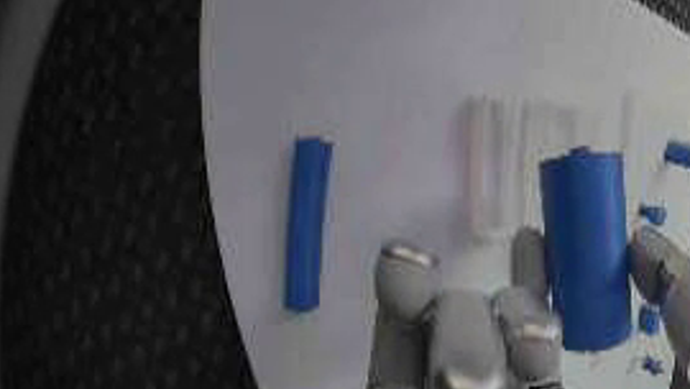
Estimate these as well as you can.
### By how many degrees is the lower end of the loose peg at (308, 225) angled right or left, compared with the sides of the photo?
Left by 5 deg

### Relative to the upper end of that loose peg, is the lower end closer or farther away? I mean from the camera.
Farther away

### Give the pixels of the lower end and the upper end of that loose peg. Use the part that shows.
(304, 313) and (318, 137)

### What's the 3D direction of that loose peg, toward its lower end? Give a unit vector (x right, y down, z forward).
x=-0.14, y=0.98, z=0.11

